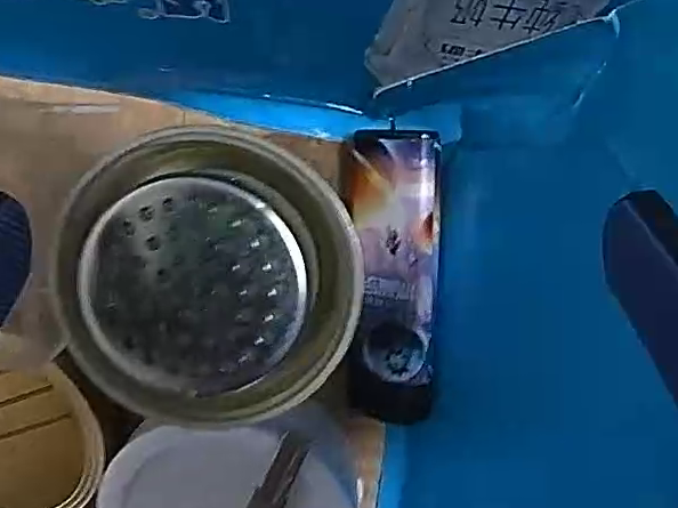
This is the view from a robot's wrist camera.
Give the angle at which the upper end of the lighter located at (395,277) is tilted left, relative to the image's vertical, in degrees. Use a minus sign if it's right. 0
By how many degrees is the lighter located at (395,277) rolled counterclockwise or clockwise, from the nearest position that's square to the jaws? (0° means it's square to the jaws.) 1° counterclockwise
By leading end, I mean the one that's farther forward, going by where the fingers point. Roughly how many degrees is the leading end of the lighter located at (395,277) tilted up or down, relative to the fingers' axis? 64° up
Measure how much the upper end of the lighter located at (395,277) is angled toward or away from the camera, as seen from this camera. 13° toward
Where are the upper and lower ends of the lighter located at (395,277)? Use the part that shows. (393,129) and (394,424)
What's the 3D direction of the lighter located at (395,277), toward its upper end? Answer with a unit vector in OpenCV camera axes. [-0.01, -0.98, -0.18]
